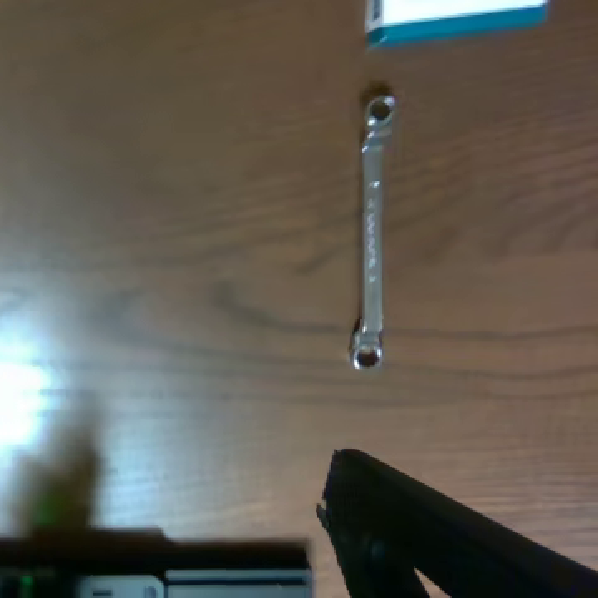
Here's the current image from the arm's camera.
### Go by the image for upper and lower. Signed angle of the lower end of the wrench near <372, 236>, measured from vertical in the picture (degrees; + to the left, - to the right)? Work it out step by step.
Ends: lower <370, 370>; upper <374, 97>
Result: 1

